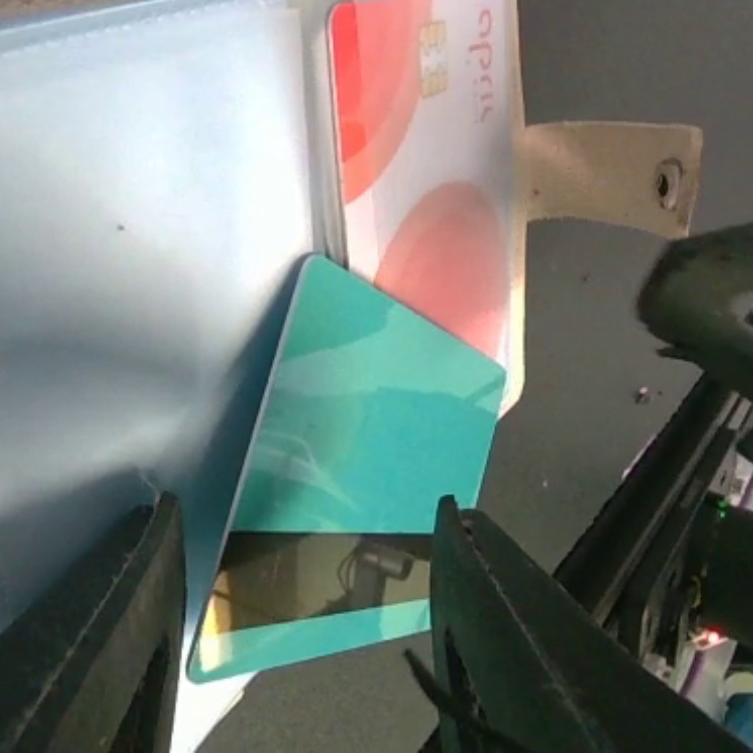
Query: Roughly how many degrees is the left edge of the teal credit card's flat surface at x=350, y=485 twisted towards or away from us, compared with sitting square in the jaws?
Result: 50 degrees towards
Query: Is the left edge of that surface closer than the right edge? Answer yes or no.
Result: yes
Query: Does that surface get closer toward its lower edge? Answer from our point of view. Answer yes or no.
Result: no
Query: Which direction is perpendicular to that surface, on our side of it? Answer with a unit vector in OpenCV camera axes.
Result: x=0.81, y=0.20, z=-0.55
